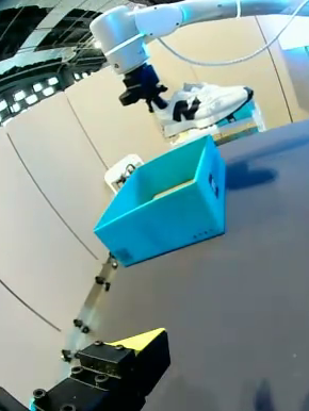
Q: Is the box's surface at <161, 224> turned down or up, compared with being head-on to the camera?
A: Down
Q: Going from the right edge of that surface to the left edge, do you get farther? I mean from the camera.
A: Yes
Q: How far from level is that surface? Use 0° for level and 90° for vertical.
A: 89 degrees
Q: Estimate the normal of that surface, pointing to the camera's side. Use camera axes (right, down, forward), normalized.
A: (-0.23, 0.55, -0.80)
